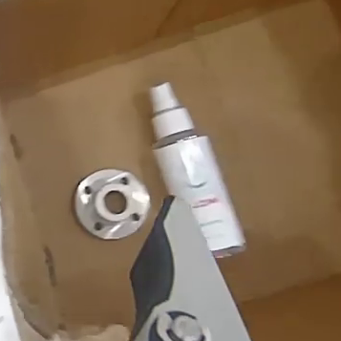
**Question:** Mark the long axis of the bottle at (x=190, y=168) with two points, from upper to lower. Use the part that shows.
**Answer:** (x=153, y=86) and (x=229, y=254)

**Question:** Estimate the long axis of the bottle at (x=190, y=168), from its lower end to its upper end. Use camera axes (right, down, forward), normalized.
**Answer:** (-0.37, -0.91, 0.17)

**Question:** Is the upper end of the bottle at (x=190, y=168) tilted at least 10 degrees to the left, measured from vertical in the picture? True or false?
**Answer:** true

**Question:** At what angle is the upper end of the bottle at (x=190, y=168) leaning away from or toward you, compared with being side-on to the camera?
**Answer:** 10 degrees away from me

